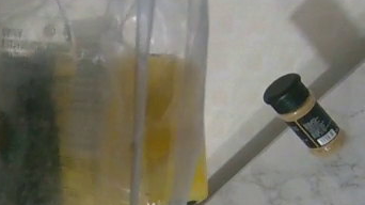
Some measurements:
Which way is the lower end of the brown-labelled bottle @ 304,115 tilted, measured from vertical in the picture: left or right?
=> right
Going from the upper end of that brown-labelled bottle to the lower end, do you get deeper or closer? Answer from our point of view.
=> deeper
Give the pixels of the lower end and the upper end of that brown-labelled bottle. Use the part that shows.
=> 334,151 and 275,80
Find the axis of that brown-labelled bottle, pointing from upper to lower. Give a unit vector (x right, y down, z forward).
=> (0.63, 0.67, 0.40)
